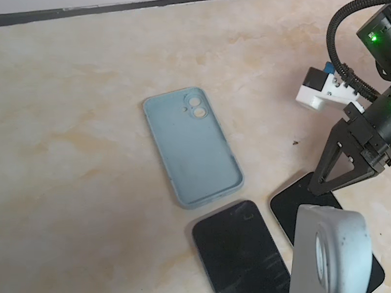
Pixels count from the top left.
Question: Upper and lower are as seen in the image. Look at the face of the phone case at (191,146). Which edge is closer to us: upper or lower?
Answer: the lower edge

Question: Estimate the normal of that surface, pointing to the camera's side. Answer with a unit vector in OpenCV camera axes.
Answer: [-0.07, -0.53, -0.84]

